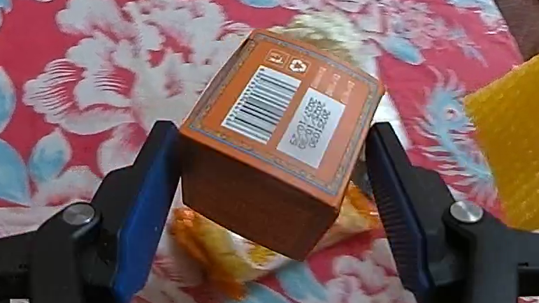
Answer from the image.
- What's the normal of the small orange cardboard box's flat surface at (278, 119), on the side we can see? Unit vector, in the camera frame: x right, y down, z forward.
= (0.13, -0.41, -0.90)
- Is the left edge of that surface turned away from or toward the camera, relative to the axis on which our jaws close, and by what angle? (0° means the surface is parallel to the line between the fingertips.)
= toward by 7 degrees
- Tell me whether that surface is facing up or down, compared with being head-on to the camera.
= up
